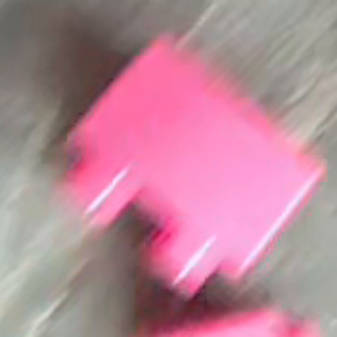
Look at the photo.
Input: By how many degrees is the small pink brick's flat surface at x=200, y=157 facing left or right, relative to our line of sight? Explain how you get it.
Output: Normal (right, down, forward): [0.10, -0.04, -0.99]
Result: 7 degrees right.
